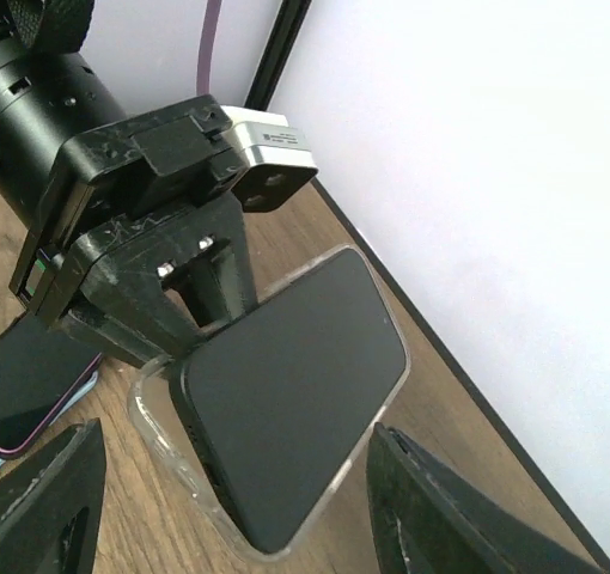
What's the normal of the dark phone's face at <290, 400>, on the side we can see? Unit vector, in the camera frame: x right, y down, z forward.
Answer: [0.79, -0.28, -0.54]
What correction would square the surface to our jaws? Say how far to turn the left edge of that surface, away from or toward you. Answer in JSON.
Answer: {"turn": "away", "degrees": 46}
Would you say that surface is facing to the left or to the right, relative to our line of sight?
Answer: right
